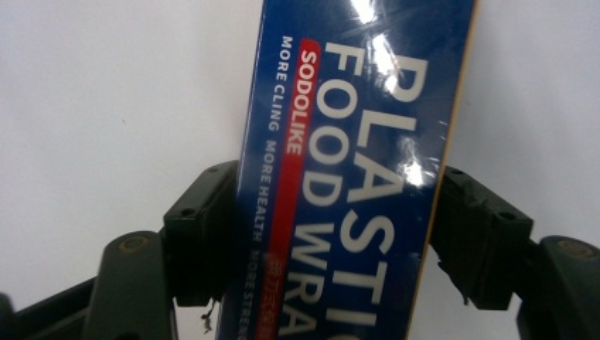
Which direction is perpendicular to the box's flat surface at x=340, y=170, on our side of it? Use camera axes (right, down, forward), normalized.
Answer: x=0.00, y=0.09, z=-1.00
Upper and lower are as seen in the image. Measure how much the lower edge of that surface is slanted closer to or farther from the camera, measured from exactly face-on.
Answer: 5 deg farther.
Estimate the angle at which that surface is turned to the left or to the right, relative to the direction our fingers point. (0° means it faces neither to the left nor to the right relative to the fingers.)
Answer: 1 deg left.
